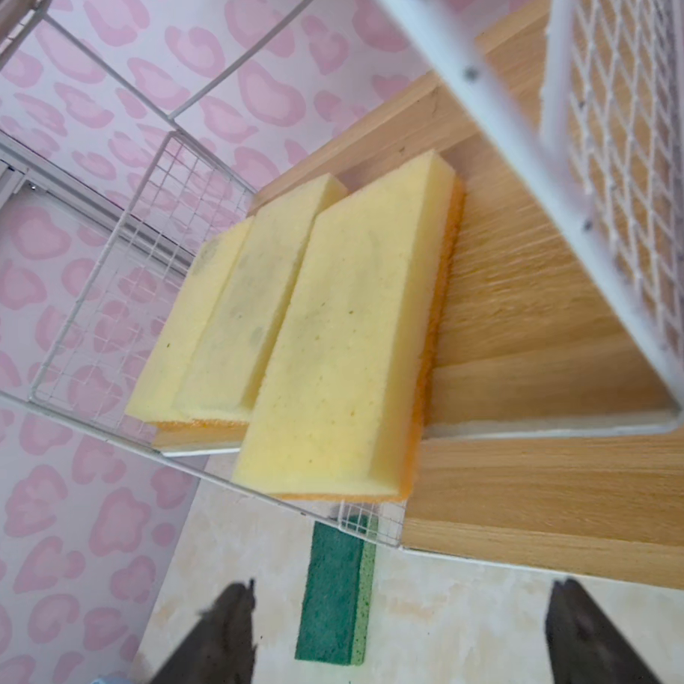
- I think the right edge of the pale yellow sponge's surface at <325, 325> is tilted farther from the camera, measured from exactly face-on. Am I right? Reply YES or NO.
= NO
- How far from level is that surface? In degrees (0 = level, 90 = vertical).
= 1 degree
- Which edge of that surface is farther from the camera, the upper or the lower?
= Upper
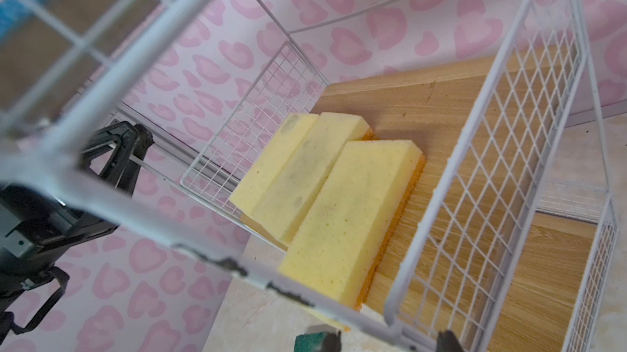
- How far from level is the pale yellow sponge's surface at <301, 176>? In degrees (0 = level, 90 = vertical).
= 1 degree
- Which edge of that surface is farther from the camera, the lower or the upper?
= Upper
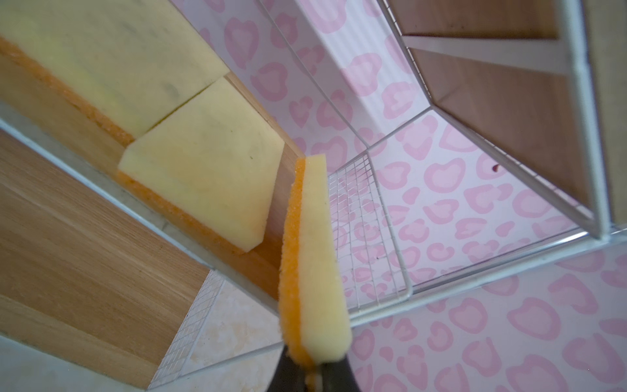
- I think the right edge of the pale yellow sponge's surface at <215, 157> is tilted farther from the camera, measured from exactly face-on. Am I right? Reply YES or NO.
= YES
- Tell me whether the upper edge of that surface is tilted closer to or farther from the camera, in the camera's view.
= Farther
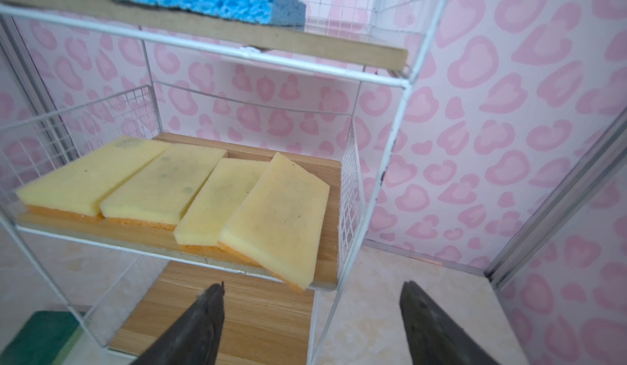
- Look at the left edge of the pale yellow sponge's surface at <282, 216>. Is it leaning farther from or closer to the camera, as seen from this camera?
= Closer
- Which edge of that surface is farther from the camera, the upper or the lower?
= Upper
